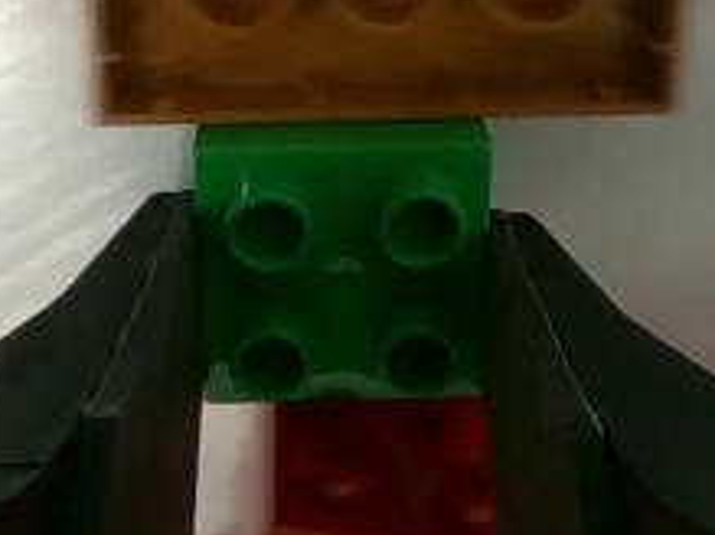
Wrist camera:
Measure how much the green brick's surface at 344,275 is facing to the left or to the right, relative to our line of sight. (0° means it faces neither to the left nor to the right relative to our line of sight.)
to the left by 1°
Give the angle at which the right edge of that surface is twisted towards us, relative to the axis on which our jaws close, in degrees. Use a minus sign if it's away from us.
0
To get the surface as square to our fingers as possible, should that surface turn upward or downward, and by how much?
turn it downward by 38°
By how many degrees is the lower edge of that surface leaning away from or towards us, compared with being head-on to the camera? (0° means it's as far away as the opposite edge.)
away from us by 20°
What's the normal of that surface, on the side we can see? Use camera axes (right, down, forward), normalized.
x=0.00, y=0.34, z=-0.94
